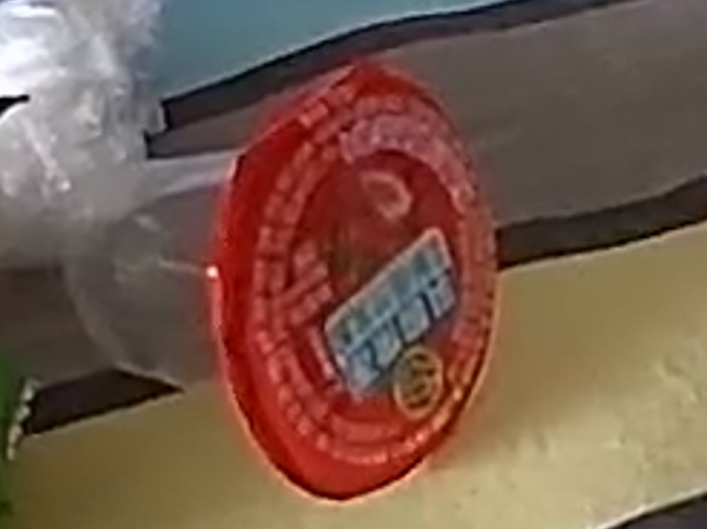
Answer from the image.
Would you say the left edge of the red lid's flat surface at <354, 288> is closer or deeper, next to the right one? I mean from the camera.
closer
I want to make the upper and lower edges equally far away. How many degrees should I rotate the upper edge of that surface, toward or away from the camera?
turn it 7° away from the camera
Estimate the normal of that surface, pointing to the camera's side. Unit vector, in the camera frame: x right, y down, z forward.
(0.75, 0.07, -0.66)
